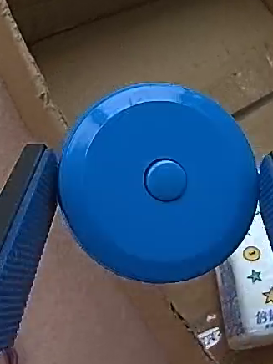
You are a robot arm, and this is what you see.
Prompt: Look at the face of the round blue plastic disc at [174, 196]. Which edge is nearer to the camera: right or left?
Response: The left edge

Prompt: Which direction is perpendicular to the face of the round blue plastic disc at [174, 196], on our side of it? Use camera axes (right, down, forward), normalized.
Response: x=0.15, y=-0.01, z=-0.99

